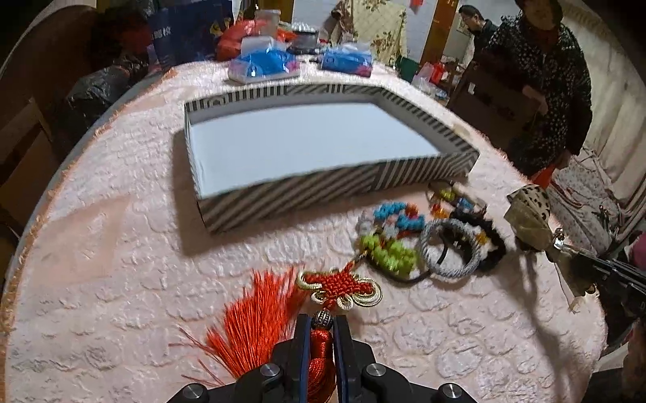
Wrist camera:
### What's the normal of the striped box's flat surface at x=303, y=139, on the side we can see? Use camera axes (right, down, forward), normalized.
x=0.14, y=-0.72, z=-0.68

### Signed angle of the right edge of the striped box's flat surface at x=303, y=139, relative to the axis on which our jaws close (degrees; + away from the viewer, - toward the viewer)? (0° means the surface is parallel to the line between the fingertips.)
7

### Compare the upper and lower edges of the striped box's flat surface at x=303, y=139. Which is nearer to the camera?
Lower.

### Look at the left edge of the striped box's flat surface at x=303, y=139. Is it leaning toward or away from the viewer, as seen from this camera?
Toward.

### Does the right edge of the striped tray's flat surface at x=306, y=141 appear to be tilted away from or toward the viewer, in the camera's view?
Away.

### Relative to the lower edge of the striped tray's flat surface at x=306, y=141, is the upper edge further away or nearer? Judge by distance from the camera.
Further away.

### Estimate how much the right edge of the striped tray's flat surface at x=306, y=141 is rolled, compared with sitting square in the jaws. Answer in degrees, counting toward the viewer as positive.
-7

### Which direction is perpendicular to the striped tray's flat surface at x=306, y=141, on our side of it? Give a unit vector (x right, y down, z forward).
x=0.14, y=-0.72, z=-0.68

